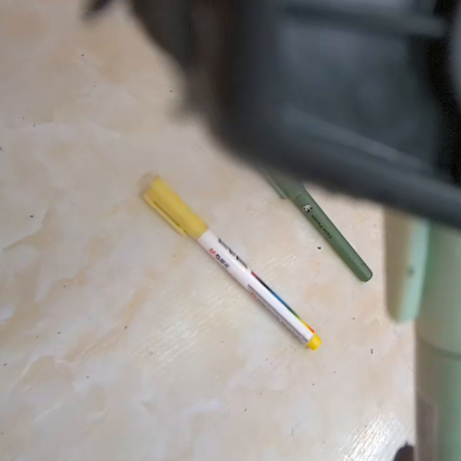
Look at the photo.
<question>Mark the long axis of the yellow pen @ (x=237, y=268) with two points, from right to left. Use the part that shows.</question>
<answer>(x=319, y=345) and (x=147, y=184)</answer>
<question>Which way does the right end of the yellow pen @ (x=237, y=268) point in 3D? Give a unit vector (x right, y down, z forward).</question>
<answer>[0.71, 0.70, -0.01]</answer>
